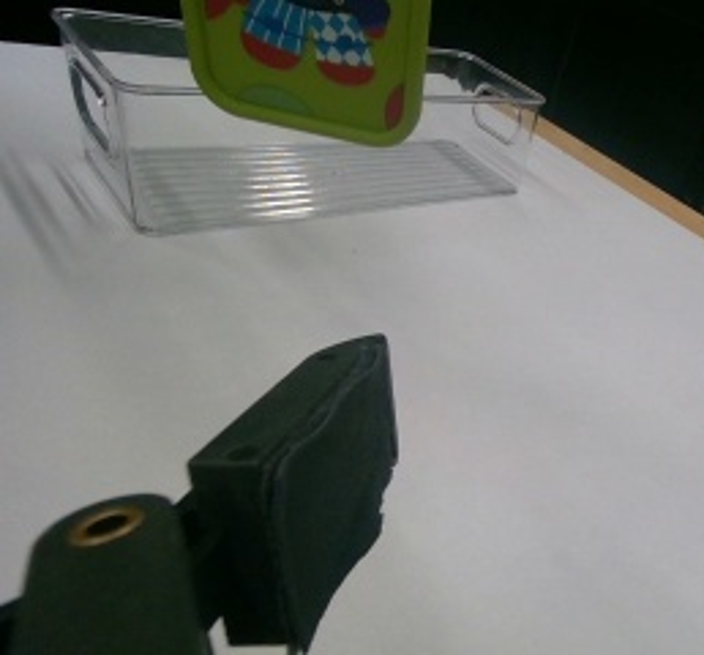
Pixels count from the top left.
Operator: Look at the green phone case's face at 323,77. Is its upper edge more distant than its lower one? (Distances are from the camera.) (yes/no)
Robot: No
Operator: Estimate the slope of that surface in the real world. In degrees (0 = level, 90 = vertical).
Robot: 86 degrees
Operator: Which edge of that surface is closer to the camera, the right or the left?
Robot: Right
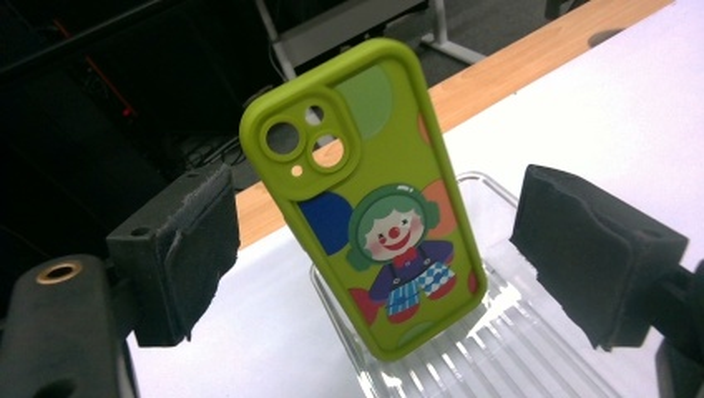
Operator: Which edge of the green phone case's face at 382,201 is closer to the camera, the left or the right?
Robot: Left
